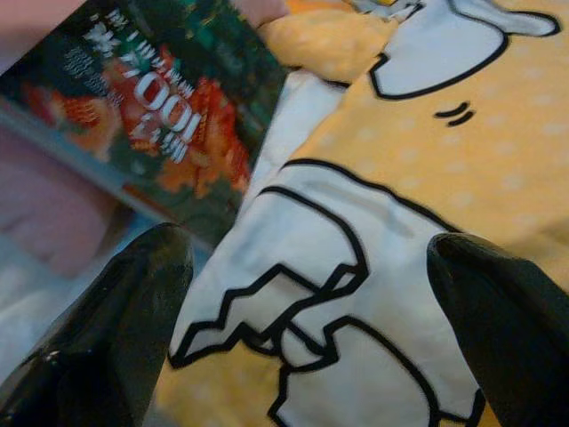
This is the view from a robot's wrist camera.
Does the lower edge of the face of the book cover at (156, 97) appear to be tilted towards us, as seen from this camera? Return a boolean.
true

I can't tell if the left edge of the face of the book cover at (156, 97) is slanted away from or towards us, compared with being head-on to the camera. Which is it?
towards us

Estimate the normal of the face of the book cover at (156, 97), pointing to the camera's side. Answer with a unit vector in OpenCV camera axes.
(0.79, -0.21, -0.58)

